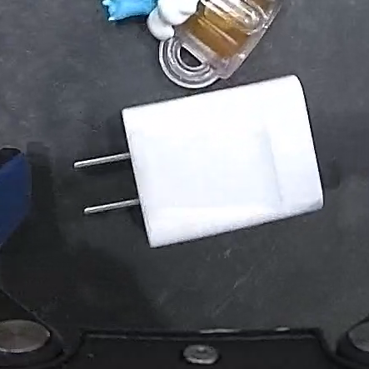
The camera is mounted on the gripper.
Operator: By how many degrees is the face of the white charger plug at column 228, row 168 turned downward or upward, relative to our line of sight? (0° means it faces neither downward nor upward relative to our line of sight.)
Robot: 5° down
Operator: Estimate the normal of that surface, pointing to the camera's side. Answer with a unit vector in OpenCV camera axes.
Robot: [0.06, 0.12, -0.99]
